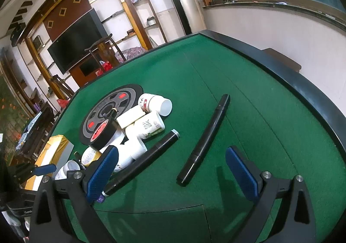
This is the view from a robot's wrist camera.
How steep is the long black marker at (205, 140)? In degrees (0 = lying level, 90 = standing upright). 3°.
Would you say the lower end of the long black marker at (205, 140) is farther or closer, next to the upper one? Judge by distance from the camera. Closer.
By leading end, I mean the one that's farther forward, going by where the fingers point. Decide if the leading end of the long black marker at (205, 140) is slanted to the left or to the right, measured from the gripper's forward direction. Right.
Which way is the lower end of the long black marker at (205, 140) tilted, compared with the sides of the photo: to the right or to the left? Left.
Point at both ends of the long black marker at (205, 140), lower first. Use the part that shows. (180, 185) and (227, 94)
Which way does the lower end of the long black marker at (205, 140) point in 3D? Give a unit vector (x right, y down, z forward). (-0.53, 0.70, -0.48)
